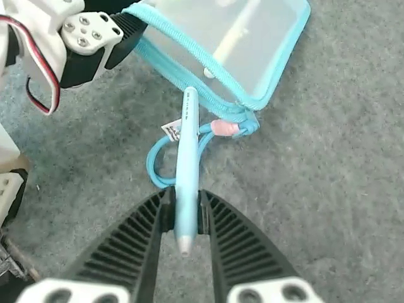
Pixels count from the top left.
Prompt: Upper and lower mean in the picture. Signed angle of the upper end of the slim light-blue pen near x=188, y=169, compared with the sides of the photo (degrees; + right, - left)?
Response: 3

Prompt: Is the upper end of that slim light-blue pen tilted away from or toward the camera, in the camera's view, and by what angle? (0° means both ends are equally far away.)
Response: 48° away

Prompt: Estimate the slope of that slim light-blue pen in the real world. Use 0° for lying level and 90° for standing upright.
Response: 38°

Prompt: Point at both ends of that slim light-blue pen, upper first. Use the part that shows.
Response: x=192, y=86 and x=183, y=255

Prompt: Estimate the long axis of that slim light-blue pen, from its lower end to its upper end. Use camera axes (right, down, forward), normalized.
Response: [0.00, -0.68, 0.73]

